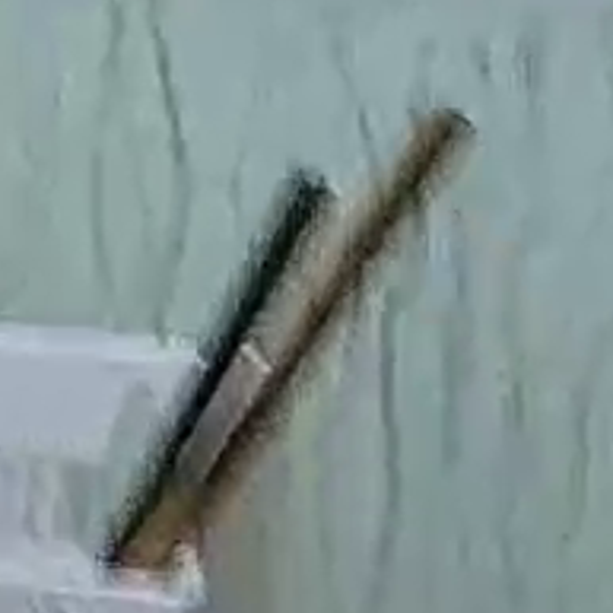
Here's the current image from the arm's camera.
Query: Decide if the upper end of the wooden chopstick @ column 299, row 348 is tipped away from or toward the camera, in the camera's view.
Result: Toward the camera.
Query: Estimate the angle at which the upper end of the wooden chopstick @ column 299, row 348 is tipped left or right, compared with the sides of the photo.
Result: 33° right.
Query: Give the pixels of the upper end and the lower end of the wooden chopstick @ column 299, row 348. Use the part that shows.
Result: column 453, row 111 and column 147, row 588
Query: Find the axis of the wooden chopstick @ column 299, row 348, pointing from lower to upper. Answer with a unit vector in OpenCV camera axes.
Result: (0.48, -0.76, -0.45)
